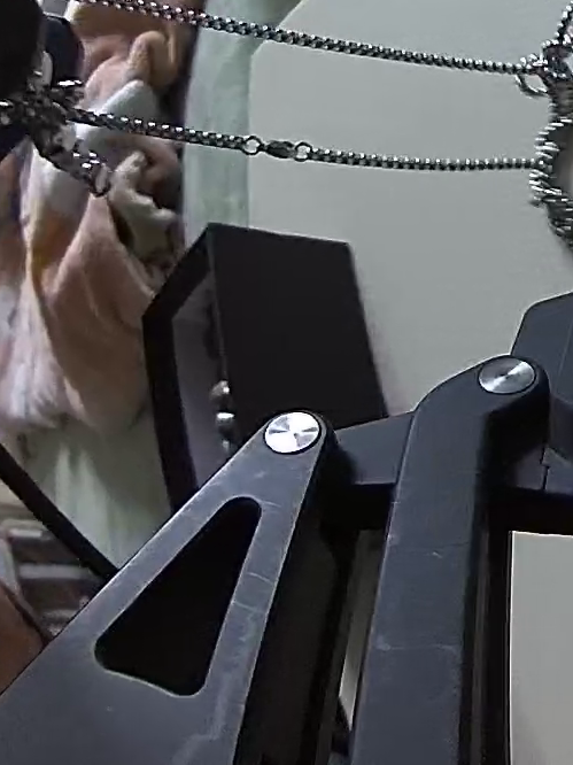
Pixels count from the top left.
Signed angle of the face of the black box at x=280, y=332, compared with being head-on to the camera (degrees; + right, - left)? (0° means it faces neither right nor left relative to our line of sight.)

27

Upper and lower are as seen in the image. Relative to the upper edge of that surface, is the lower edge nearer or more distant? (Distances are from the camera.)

nearer

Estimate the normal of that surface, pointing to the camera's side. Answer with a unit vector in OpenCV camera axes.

x=0.42, y=-0.26, z=-0.87

